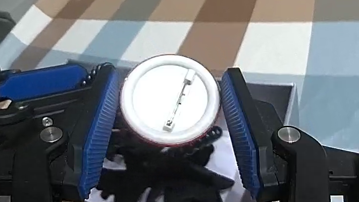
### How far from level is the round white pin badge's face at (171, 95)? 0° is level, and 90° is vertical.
31°

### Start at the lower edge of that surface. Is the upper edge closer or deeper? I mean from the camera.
Deeper

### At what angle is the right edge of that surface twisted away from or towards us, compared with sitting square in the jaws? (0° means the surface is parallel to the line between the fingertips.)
Away from us by 2°

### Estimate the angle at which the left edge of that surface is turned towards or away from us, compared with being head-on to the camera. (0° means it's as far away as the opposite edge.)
Towards us by 2°

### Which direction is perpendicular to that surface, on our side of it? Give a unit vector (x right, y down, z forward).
x=0.06, y=-0.27, z=-0.96

